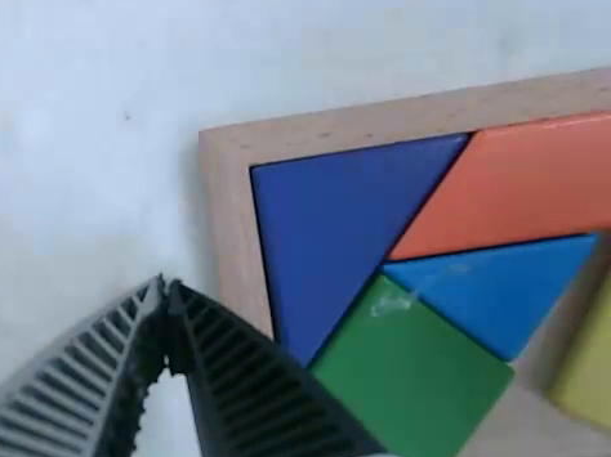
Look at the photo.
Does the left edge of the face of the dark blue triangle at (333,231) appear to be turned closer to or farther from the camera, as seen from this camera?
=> Closer to the camera.
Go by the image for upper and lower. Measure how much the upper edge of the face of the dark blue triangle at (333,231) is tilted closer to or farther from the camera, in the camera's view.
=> 2 degrees closer to the camera.
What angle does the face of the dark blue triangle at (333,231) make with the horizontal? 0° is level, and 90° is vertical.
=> 2 degrees.
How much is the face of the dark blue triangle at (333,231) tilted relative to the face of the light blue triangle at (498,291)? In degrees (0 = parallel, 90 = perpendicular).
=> 2 degrees.
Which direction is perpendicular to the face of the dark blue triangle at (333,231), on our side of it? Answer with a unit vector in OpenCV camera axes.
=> x=0.12, y=0.03, z=-0.99
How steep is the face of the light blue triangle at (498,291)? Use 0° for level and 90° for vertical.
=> 3 degrees.
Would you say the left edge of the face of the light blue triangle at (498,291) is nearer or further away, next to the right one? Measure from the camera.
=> Nearer.
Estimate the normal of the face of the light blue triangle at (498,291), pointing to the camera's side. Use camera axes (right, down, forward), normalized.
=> x=0.15, y=0.06, z=-0.99
